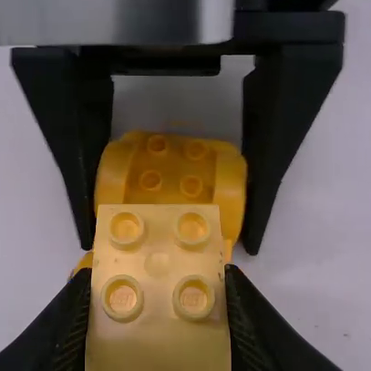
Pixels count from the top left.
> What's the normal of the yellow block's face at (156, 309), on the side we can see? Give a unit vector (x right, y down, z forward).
(0.05, -0.38, -0.92)
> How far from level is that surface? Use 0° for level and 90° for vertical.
2°.
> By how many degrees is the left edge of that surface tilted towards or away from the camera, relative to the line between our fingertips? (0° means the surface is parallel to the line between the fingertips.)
1° away.
